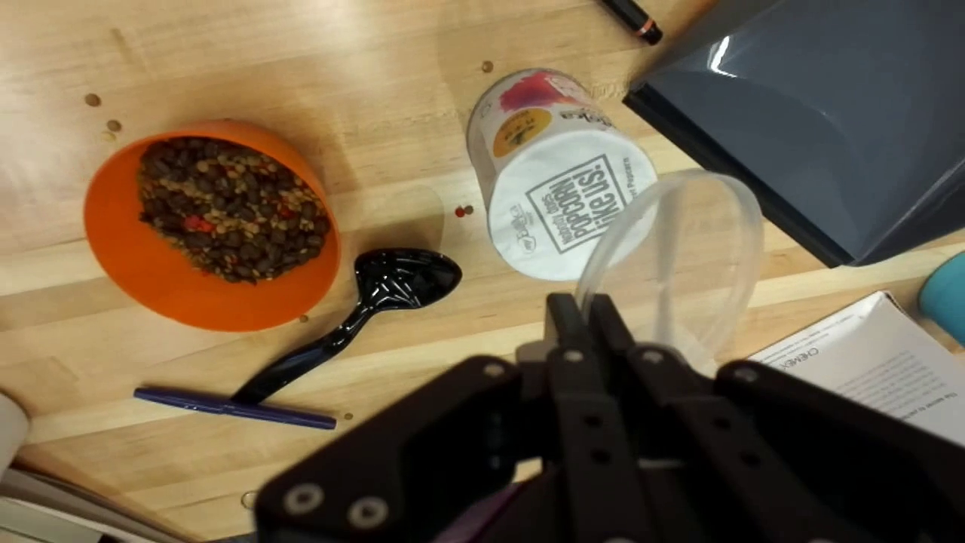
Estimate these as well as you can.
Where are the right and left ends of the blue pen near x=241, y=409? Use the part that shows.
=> x=335, y=425 and x=134, y=392
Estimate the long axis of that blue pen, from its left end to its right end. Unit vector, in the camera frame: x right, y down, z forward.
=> [0.92, 0.25, 0.30]
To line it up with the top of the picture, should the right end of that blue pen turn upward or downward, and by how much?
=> turn it upward by 9°
